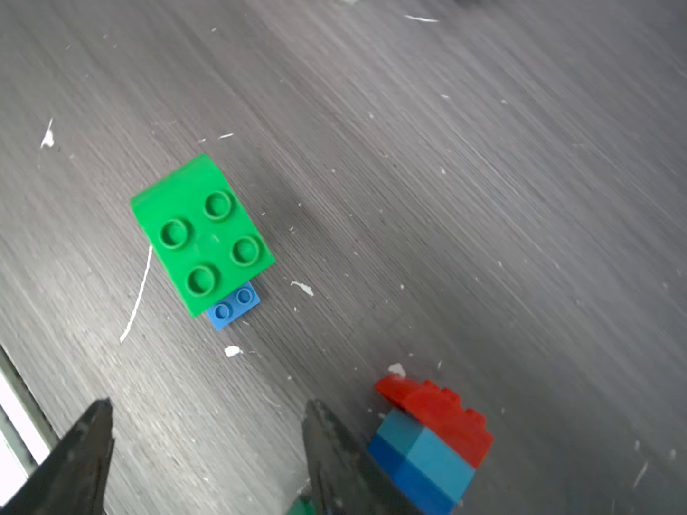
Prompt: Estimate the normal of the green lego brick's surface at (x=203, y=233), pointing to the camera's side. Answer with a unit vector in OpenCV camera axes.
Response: [0.36, -0.14, -0.92]

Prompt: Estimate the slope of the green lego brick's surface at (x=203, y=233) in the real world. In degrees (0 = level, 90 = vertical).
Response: 2 deg

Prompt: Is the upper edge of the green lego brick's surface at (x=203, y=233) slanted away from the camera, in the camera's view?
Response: yes

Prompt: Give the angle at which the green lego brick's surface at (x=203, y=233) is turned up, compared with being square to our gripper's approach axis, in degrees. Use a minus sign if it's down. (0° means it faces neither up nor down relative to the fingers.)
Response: 38

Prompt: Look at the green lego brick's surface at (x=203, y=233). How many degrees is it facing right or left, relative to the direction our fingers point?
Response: 0 deg

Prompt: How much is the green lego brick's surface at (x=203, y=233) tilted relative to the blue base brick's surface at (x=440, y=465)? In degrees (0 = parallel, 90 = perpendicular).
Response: 2 deg

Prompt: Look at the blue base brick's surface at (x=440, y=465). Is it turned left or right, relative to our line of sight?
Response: right

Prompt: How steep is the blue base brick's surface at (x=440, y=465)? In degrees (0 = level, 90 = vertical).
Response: 1 deg

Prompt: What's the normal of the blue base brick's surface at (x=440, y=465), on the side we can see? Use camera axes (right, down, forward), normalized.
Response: [0.35, -0.12, -0.93]

